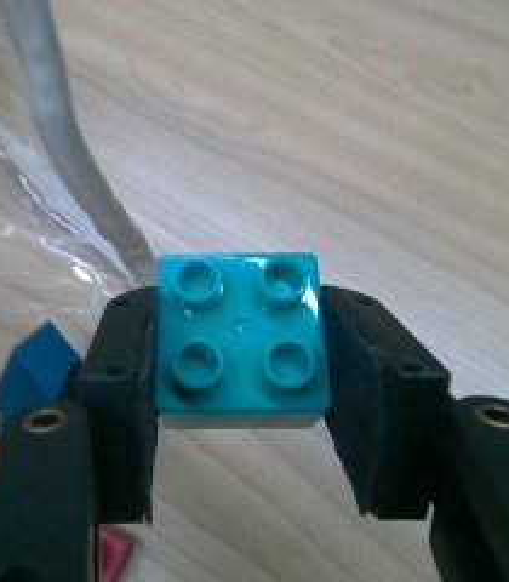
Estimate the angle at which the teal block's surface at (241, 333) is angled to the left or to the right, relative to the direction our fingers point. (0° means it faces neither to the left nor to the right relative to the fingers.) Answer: Left by 3°
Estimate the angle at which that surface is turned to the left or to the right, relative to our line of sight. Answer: Right by 3°
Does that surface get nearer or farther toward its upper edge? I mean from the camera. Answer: Farther
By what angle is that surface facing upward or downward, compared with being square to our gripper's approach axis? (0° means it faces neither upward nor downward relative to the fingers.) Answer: Up by 41°
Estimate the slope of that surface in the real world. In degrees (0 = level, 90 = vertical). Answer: 5°
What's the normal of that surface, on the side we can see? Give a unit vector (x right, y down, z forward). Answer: x=0.07, y=-0.39, z=-0.92
